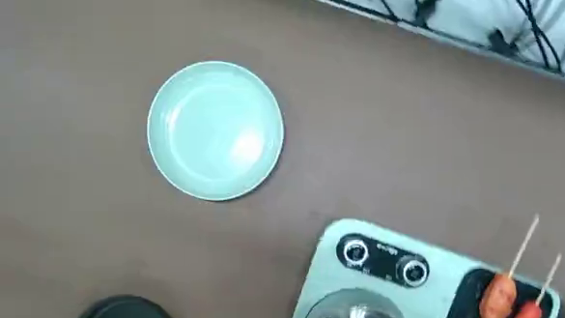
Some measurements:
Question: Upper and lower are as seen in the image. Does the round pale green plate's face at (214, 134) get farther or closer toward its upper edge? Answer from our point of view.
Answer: Farther

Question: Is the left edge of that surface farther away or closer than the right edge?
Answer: Farther away

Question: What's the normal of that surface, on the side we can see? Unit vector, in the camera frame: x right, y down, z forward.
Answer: (-0.09, -0.12, -0.99)

